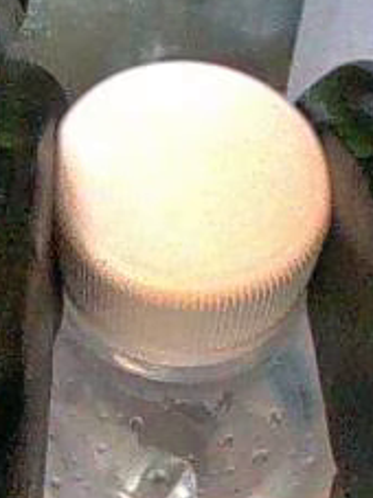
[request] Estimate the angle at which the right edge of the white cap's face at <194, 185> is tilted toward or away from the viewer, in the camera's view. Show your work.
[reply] Normal (right, down, forward): x=0.11, y=-0.48, z=-0.87
Result: away by 8°
